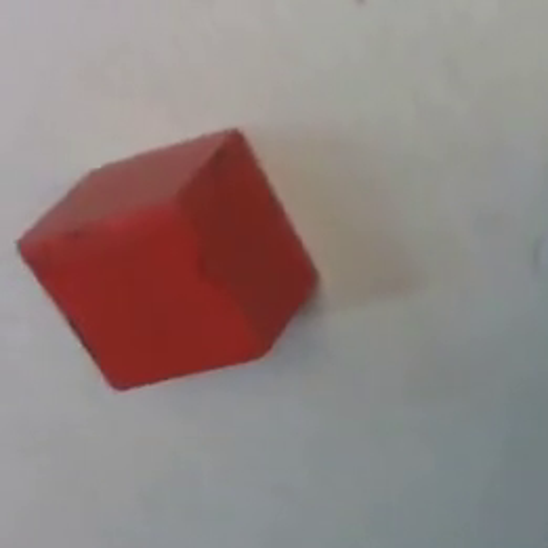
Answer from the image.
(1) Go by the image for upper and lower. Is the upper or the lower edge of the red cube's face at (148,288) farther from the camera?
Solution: lower
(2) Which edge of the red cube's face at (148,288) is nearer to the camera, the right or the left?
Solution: right
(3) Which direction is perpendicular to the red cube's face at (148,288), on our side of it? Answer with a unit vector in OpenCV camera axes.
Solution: (-0.33, 0.48, -0.82)
